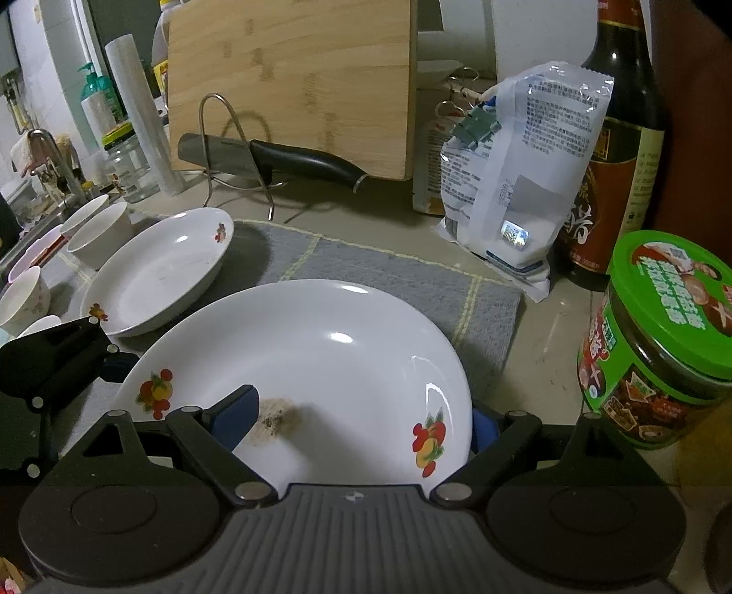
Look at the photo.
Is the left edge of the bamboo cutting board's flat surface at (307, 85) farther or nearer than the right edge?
farther

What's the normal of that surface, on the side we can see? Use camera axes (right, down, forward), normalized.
[-0.49, 0.39, -0.78]

